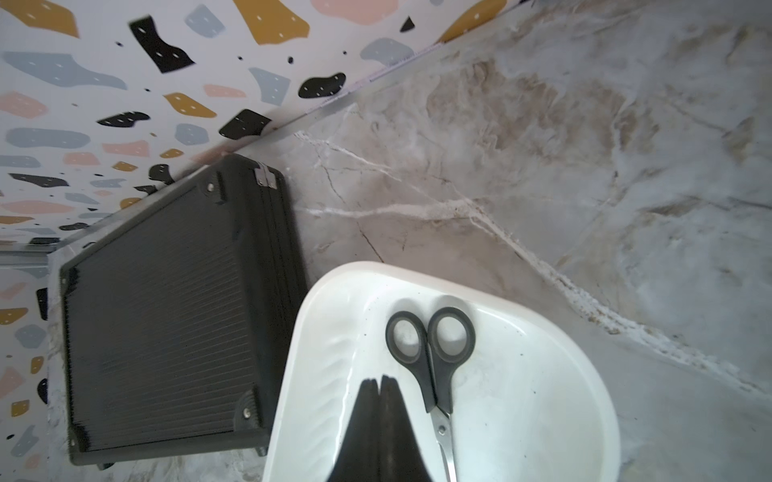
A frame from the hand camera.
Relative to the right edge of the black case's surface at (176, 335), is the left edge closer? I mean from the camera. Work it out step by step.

Normal (right, down, forward): (-0.38, -0.04, -0.93)
Result: no

